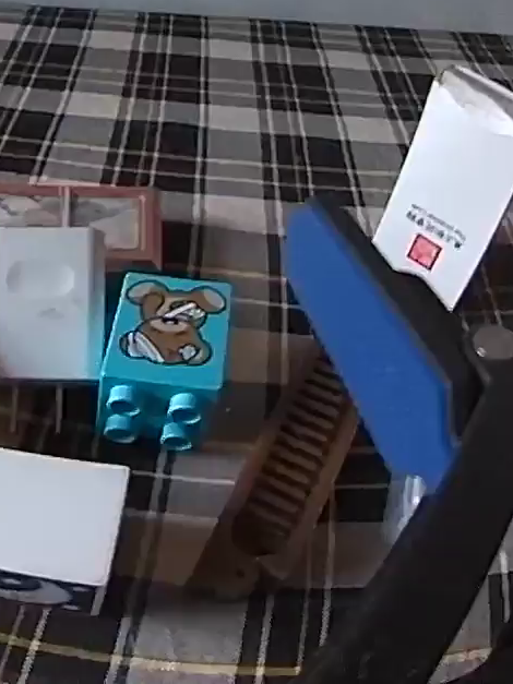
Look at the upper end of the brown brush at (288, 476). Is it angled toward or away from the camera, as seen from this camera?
away from the camera
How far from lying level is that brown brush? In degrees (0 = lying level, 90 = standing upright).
2 degrees
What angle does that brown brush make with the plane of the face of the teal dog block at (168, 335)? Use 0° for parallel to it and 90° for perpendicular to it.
1 degree
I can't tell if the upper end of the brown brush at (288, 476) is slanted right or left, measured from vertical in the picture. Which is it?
right
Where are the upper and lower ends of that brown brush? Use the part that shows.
(340, 349) and (224, 597)
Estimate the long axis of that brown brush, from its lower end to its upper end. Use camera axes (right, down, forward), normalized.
(0.33, -0.73, 0.60)
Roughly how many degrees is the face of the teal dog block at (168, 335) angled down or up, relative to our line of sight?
37 degrees up
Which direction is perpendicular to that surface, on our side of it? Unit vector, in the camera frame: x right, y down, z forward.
(0.18, -0.59, -0.79)
